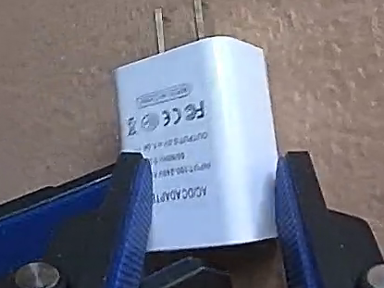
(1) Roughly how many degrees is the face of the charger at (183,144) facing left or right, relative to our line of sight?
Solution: Left by 36 degrees.
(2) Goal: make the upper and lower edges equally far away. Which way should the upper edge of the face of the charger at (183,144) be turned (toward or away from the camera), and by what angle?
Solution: Turn it away from the camera by 1 degree.
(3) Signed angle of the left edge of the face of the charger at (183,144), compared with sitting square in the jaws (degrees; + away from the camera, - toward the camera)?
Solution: 34
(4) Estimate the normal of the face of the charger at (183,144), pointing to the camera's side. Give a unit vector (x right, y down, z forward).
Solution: (-0.58, 0.01, -0.81)
